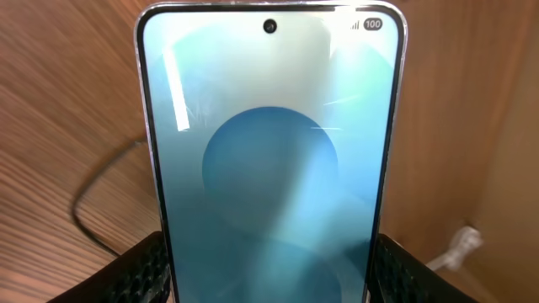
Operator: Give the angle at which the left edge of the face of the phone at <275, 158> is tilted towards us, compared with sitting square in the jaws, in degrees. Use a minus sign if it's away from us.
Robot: 0
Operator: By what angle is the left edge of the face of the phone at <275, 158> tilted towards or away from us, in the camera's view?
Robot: Towards us by 1°.
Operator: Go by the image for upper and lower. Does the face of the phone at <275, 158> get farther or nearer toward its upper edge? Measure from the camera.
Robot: Nearer.
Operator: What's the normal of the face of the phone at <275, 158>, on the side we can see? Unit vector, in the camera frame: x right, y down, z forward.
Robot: (0.00, 0.28, -0.96)
